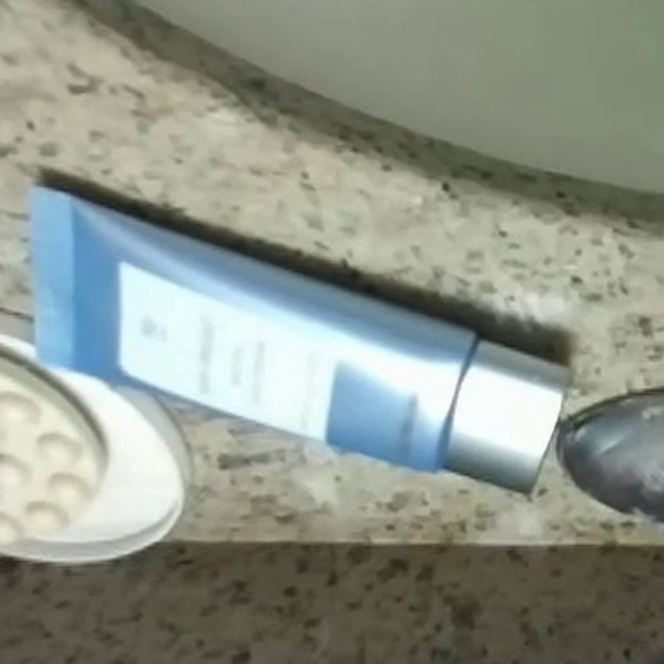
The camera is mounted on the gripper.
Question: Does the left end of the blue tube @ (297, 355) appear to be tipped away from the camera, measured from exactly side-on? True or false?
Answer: true

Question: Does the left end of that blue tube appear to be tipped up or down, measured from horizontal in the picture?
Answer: up

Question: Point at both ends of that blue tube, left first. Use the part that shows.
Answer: (1, 267) and (554, 432)

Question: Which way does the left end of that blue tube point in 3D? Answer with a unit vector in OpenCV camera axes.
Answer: (-0.93, -0.29, 0.21)

